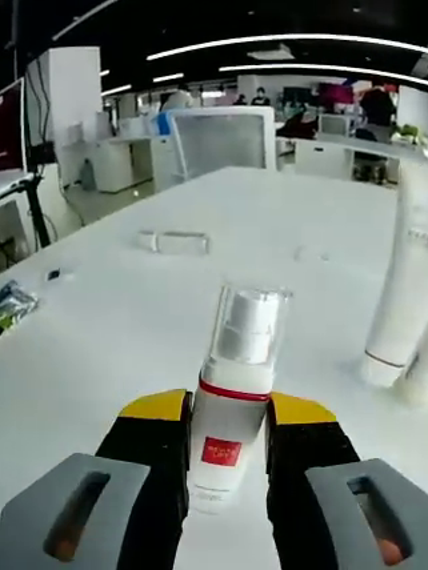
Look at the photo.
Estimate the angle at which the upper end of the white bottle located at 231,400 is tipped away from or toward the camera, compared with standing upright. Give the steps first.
Ends: upper 256,285; lower 202,511
Axis, lower to upper (right, down, forward): (0.19, -0.98, -0.10)
Up: (-0.04, -0.82, -0.57)
Result: 29° away.
